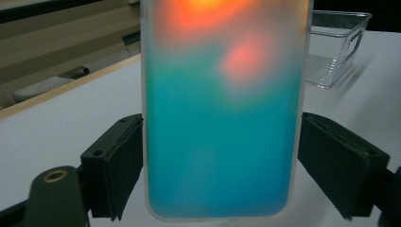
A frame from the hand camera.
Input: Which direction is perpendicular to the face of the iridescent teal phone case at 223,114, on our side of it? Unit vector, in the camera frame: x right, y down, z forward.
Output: [0.01, 0.18, -0.98]
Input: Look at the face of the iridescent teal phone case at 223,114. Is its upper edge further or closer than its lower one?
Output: Closer
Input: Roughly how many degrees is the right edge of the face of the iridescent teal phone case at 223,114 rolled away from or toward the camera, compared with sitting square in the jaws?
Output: Away by 1 deg
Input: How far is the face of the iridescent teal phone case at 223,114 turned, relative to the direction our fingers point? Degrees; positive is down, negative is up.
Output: -7
